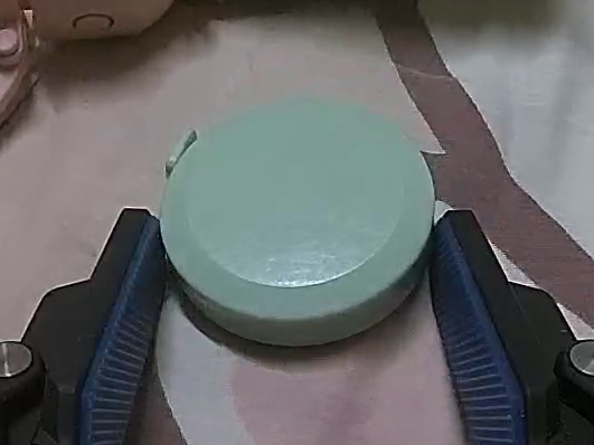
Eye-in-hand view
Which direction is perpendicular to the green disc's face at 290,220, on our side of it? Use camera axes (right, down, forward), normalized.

x=-0.09, y=-0.52, z=-0.85

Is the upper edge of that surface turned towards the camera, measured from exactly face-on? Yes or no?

No

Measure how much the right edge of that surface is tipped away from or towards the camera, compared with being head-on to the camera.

6 degrees towards the camera

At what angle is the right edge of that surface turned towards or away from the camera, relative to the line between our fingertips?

5 degrees towards the camera

